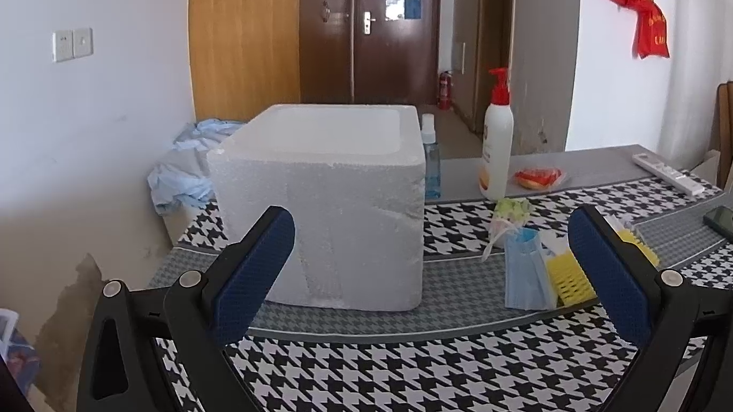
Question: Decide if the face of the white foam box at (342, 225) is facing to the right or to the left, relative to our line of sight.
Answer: Left

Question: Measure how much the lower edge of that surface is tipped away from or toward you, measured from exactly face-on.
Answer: 35 degrees away

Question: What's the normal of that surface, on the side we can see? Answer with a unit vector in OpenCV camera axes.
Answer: x=-0.08, y=0.52, z=-0.85

